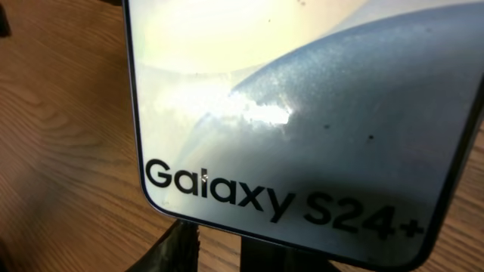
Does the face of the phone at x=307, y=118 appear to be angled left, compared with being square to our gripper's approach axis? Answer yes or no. yes
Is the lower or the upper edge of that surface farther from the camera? lower
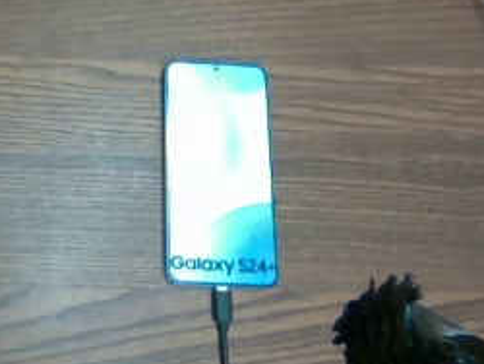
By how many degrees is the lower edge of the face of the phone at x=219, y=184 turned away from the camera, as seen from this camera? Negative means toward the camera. -9
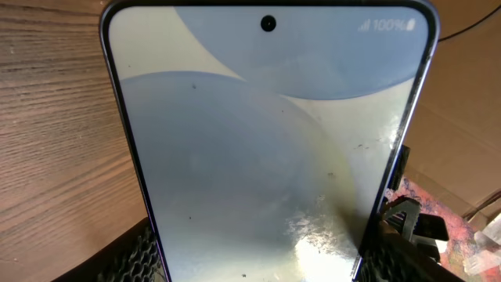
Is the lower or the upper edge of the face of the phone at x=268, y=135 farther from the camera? lower
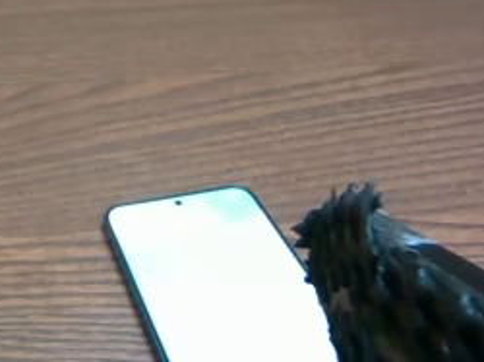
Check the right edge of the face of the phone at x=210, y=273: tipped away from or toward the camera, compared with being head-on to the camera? away
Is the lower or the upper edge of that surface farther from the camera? upper
